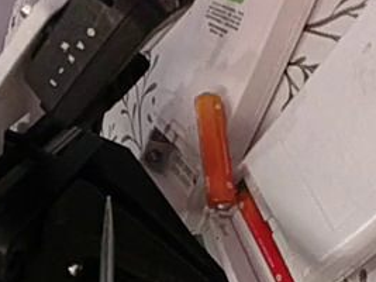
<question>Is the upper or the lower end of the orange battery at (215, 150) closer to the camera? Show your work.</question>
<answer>Ends: upper (207, 93); lower (222, 207)
Axis, lower to upper (right, down, forward): x=-0.10, y=-0.93, z=0.36
Result: lower</answer>
